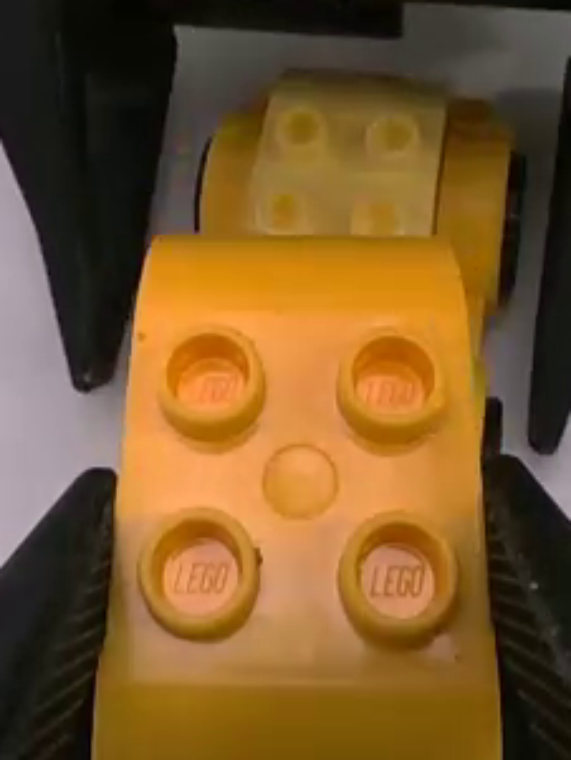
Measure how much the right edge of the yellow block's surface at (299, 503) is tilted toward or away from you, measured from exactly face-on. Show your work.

Normal (right, down, forward): x=-0.02, y=-0.35, z=-0.94
Result: Toward by 1 degree.

